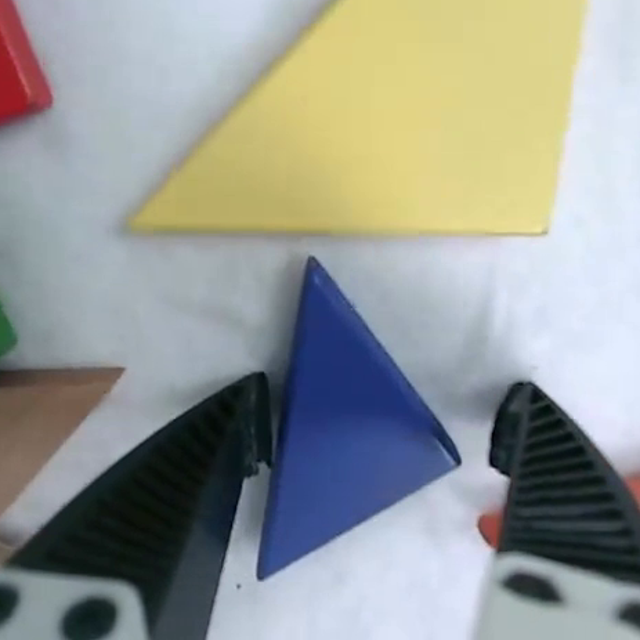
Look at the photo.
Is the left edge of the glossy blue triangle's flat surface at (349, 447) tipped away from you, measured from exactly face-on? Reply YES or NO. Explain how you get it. Normal (right, down, forward): x=0.13, y=0.37, z=-0.92
Result: NO
